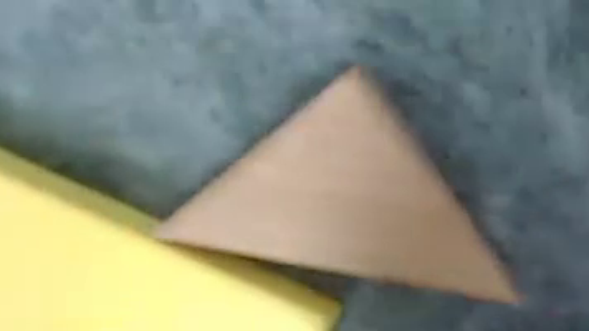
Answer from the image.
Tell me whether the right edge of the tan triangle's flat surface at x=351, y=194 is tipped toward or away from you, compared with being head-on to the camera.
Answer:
toward me
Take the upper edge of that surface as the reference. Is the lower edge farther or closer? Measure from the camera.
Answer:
farther
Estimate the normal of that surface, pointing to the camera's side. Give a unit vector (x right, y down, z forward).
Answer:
[-0.27, 0.16, -0.95]
